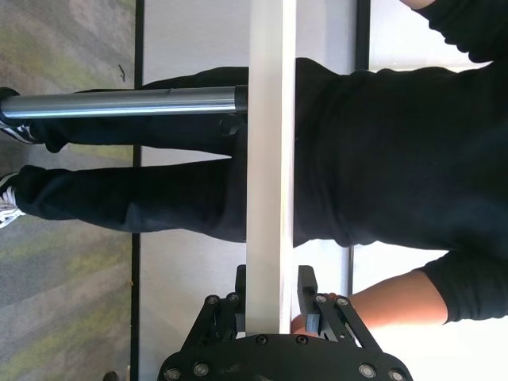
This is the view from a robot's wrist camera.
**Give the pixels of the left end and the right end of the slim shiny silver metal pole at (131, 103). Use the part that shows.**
(0, 108) and (236, 99)

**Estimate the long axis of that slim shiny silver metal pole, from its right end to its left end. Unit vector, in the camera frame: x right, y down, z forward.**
[-0.99, -0.01, 0.17]

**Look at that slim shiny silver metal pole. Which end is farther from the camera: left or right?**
The left end.

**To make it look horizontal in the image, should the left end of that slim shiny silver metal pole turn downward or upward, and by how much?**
Turn it upward by 2°.

